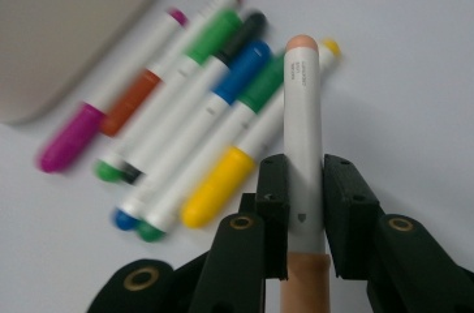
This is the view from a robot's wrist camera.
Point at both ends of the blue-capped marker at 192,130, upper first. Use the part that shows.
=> 263,42 and 116,225
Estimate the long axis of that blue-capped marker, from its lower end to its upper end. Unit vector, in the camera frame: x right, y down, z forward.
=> x=0.59, y=-0.80, z=0.14
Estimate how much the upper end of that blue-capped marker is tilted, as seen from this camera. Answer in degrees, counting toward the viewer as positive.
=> -8
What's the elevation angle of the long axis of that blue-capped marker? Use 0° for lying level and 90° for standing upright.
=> 0 deg
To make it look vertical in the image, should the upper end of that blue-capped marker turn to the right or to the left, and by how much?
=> turn it 39 deg left
